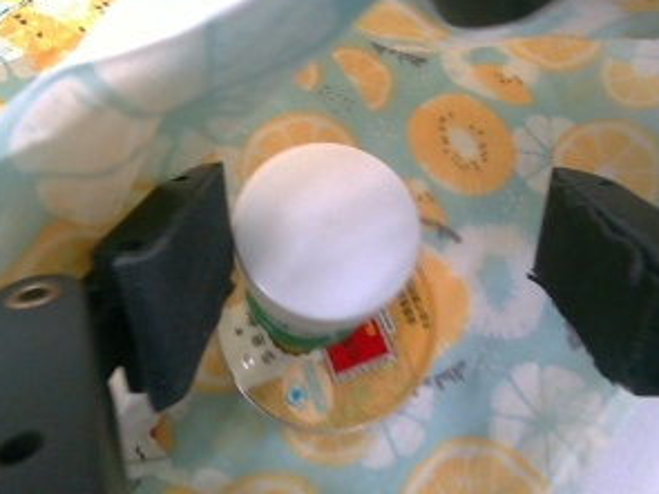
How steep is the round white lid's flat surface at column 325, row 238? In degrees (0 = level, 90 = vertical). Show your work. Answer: Normal (right, down, forward): (0.09, -0.34, -0.94)
Up: (0.13, -0.32, -0.94)
Result: 2 deg.
